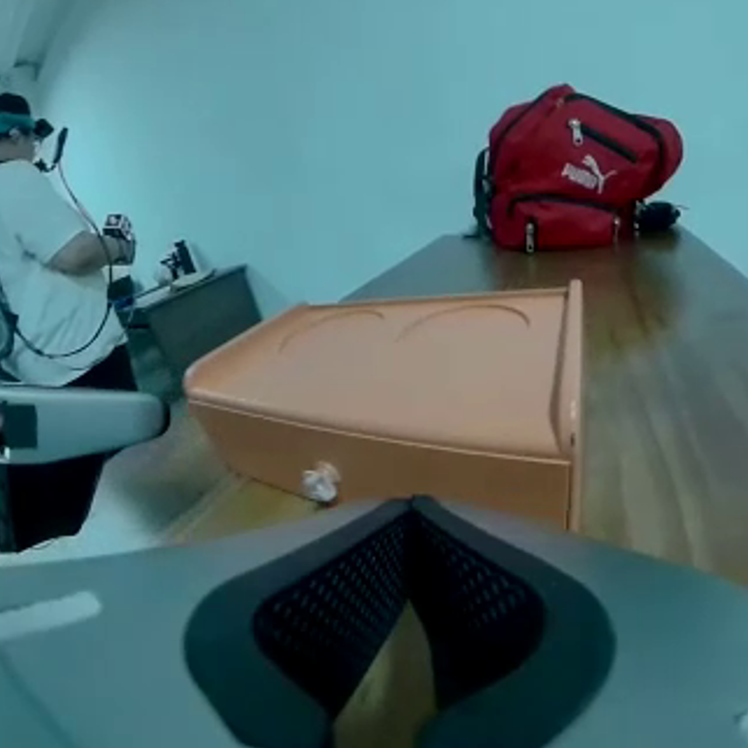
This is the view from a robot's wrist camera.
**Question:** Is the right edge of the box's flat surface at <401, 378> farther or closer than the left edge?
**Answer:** Closer

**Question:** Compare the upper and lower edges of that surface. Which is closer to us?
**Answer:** Lower

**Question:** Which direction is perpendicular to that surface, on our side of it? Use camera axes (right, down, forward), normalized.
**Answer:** (-0.27, -0.83, -0.49)

